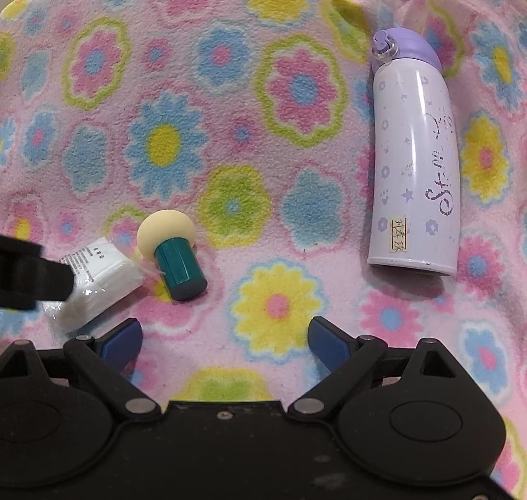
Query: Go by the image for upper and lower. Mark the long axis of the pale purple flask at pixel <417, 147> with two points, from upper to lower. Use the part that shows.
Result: <398, 27> and <411, 270>
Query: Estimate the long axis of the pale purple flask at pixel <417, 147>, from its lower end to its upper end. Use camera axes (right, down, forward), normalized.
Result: [0.17, -0.98, 0.07]
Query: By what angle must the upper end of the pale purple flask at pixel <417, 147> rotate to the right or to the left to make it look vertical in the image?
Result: turn it 3 degrees right
